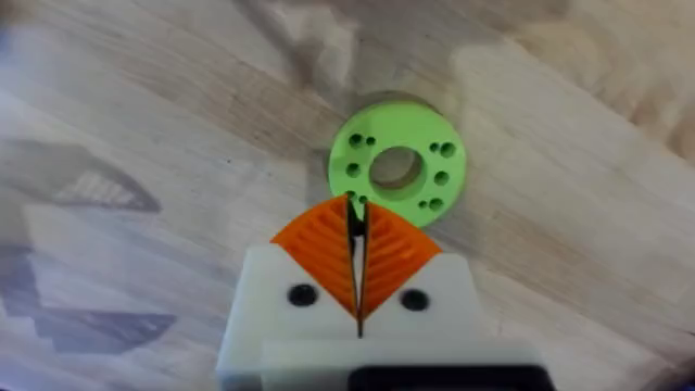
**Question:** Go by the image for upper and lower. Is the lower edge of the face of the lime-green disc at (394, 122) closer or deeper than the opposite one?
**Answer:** deeper

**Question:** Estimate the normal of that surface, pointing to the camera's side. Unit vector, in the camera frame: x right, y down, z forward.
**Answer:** [0.03, 0.45, -0.89]

